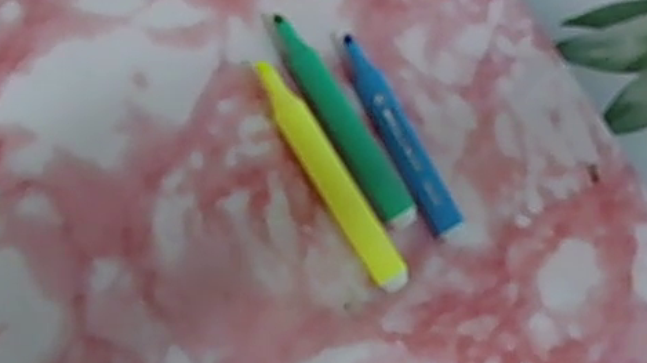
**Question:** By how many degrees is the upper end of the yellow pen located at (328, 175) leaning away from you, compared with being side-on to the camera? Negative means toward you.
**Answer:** 6

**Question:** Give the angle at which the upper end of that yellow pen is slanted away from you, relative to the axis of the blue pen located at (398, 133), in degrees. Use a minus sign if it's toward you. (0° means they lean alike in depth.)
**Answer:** -5

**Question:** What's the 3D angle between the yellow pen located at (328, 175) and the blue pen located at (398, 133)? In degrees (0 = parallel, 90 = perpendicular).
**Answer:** 6°.

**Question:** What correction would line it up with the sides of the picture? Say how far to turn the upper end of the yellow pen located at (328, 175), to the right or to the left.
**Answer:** Turn it 32° right.

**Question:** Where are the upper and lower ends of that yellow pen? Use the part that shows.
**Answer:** (258, 62) and (399, 288)

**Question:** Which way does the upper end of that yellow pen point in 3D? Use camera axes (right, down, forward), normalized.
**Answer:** [-0.53, -0.84, 0.10]

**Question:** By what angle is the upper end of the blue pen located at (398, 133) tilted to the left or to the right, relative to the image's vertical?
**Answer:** 29° left.

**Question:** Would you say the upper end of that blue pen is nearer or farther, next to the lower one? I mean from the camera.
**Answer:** Farther.

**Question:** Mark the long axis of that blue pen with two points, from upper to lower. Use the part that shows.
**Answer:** (344, 36) and (452, 230)

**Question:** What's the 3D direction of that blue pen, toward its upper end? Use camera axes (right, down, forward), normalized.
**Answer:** [-0.47, -0.86, 0.18]

